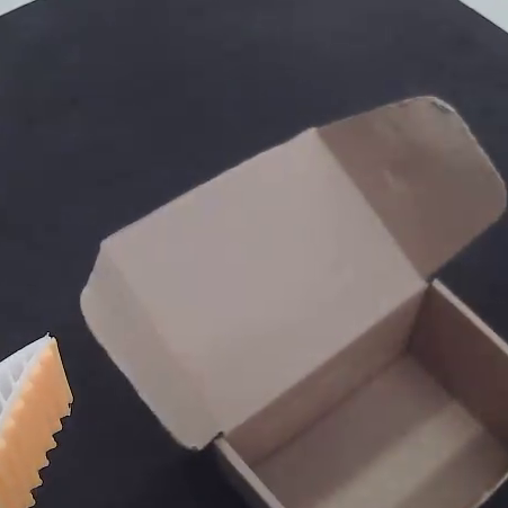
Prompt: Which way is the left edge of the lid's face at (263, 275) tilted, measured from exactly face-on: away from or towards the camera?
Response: towards

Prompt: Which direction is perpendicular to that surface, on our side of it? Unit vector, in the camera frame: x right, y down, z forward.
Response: x=0.24, y=-0.28, z=-0.93

